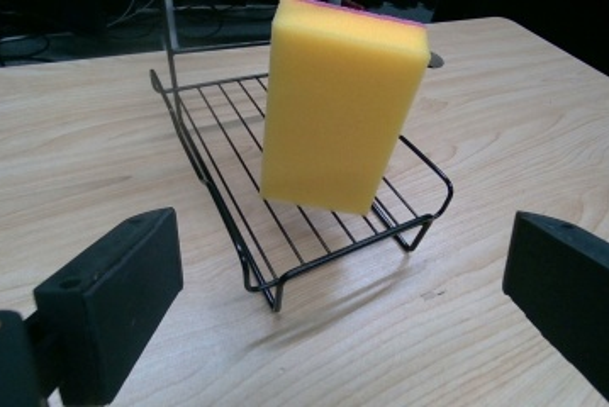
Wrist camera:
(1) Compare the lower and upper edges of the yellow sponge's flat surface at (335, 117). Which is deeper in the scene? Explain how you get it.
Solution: Normal (right, down, forward): x=-0.10, y=0.71, z=-0.70
Result: Lower.
